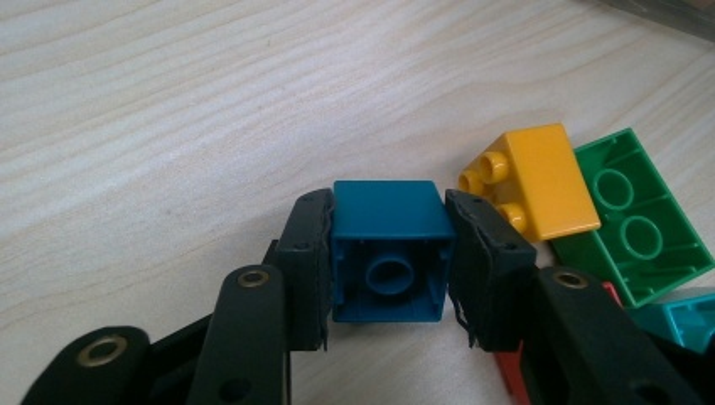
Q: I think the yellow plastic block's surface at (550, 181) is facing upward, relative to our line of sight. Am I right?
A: yes
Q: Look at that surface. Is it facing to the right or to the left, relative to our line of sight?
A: to the right
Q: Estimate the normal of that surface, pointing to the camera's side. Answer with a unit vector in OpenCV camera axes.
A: (0.08, -0.26, -0.96)
